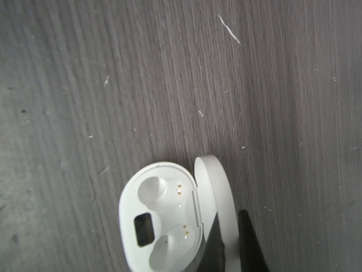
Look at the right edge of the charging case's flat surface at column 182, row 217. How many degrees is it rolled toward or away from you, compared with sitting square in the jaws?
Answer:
Away by 22°.
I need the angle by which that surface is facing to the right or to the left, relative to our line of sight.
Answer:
Right by 9°.
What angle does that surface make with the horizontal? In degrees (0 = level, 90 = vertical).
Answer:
6°.
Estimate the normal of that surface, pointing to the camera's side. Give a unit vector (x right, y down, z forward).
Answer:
[0.10, 0.04, -0.99]
